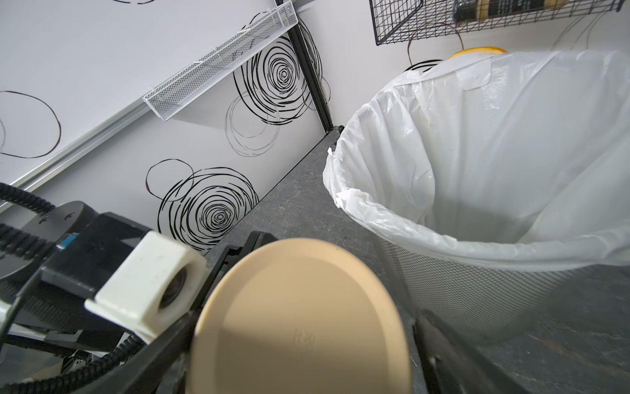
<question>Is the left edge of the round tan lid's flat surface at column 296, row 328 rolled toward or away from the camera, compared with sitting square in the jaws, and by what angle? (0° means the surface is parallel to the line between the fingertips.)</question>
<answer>Toward the camera by 6 degrees.</answer>
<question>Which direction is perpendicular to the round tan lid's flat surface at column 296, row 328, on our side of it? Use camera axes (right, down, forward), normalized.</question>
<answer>x=0.14, y=-0.51, z=-0.85</answer>
